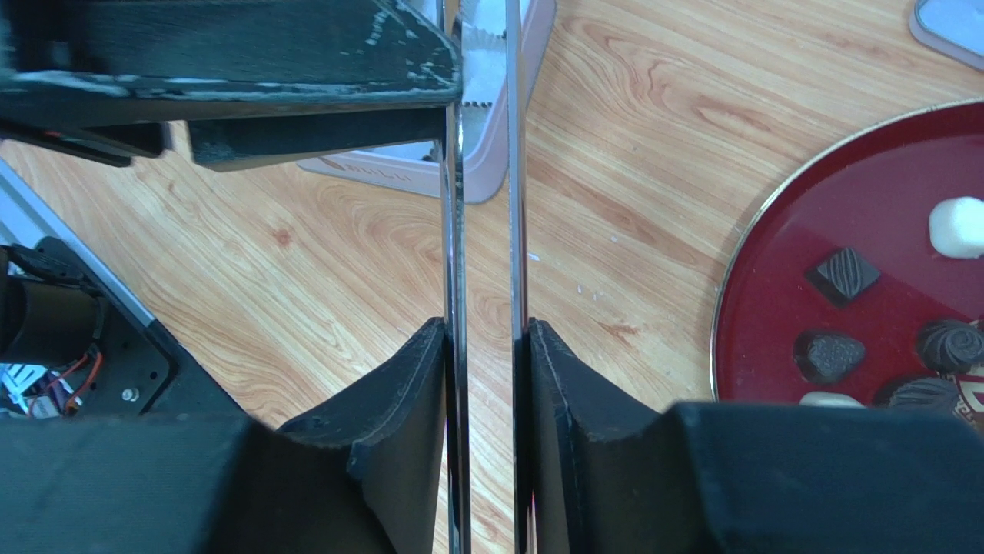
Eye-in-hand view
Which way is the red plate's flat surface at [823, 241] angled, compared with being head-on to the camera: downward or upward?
upward
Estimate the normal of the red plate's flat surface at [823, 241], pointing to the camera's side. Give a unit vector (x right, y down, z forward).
[-0.21, -0.21, -0.96]
